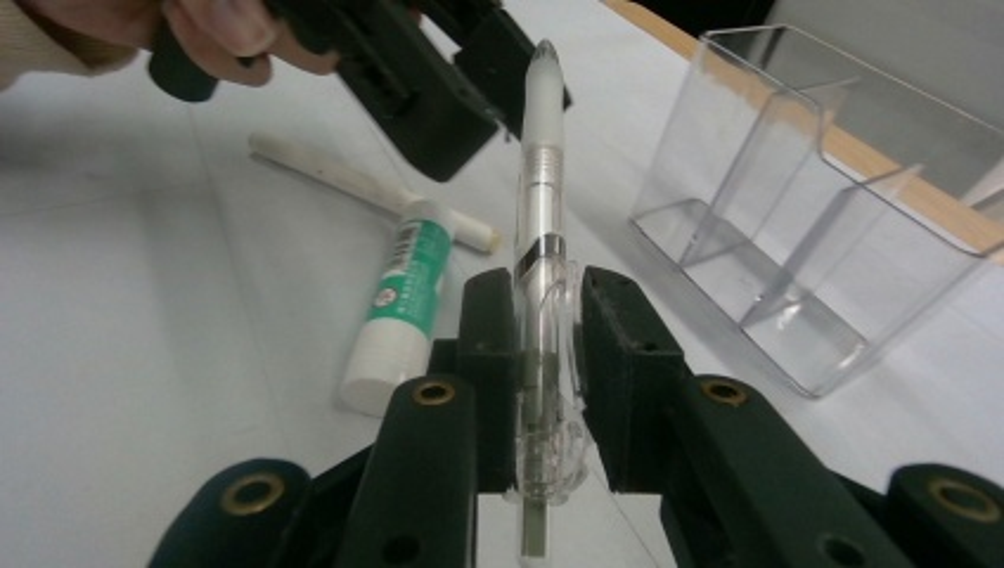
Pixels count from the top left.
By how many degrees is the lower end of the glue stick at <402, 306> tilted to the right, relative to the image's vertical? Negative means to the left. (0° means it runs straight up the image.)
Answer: -19
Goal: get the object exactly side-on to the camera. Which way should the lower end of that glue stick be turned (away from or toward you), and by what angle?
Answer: turn it 41 degrees away from me
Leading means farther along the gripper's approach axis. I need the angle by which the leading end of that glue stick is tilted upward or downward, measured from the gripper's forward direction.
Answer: 28 degrees up
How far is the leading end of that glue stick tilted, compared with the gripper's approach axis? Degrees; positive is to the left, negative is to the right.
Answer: -8
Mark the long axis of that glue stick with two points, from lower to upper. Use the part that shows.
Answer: <366, 413> and <437, 203>
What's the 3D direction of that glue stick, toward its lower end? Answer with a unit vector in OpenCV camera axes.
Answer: (-0.12, 0.71, -0.69)
